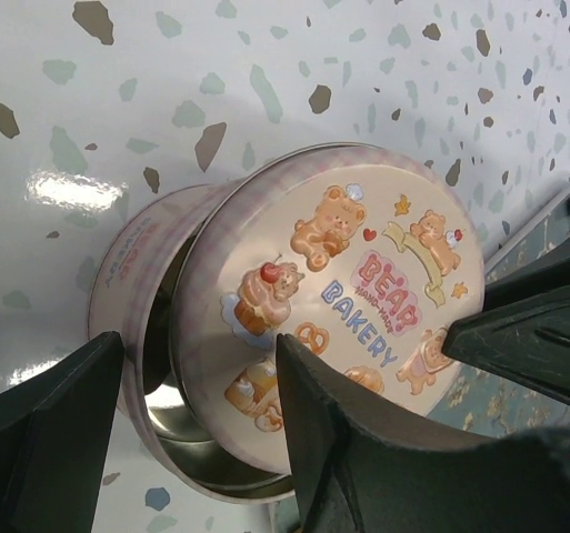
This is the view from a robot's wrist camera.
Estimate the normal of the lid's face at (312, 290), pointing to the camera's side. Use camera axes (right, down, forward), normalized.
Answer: x=0.47, y=0.21, z=-0.86
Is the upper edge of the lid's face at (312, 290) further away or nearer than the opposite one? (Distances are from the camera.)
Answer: nearer
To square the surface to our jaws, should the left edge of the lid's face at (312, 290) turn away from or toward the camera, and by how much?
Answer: turn it 19 deg away from the camera
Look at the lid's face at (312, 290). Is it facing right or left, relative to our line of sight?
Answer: right
